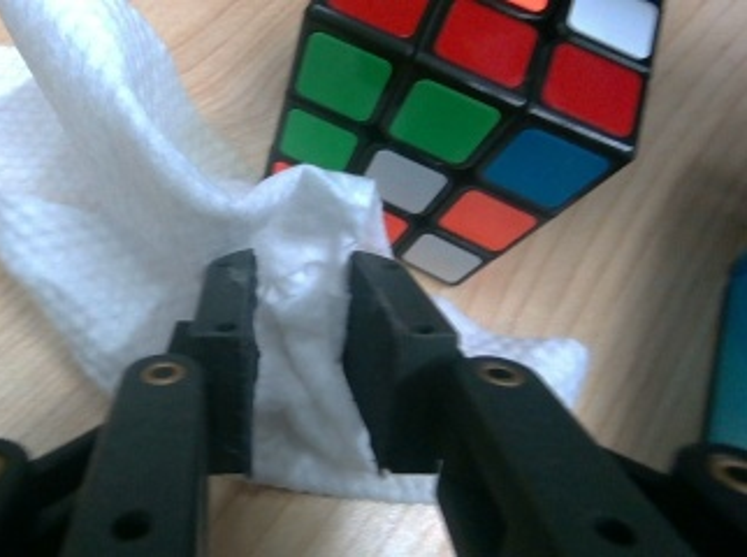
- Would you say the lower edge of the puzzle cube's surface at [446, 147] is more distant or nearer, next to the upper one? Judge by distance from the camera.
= more distant
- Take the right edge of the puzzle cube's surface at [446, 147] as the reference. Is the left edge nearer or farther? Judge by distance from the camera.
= farther
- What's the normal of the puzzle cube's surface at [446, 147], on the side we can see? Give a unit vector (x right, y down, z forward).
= (-0.34, 0.79, -0.51)
